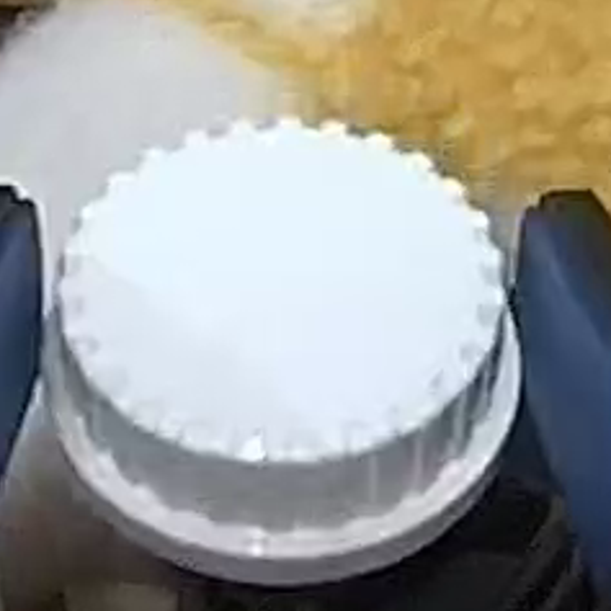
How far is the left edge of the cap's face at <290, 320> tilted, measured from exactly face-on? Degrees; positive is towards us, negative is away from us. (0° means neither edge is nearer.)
1
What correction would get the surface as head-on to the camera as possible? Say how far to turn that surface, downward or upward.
turn it down by 40°
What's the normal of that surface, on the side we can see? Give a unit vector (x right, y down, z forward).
[0.02, -0.65, -0.76]
